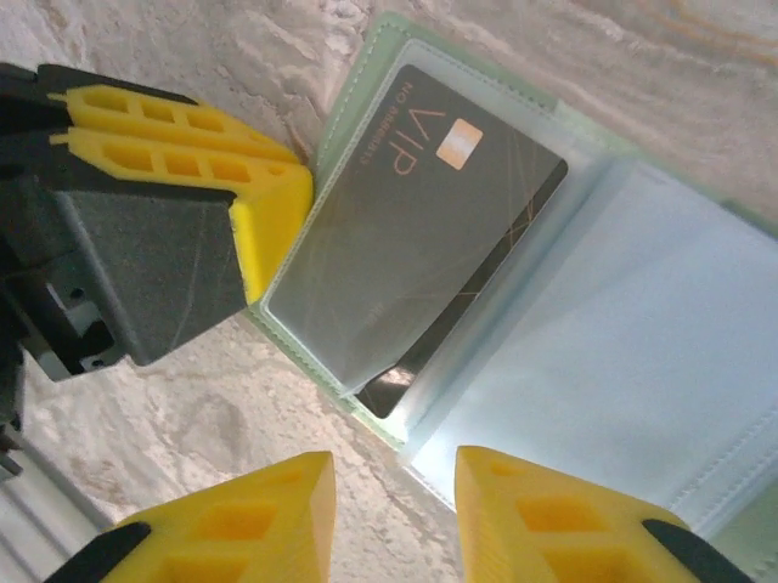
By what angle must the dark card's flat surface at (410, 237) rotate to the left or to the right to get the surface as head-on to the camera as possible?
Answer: Turn it 22° right
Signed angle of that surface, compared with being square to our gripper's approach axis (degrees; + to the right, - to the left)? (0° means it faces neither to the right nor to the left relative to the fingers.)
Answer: -26
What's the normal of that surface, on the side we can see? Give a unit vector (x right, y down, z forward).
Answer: x=-0.41, y=0.06, z=-0.91
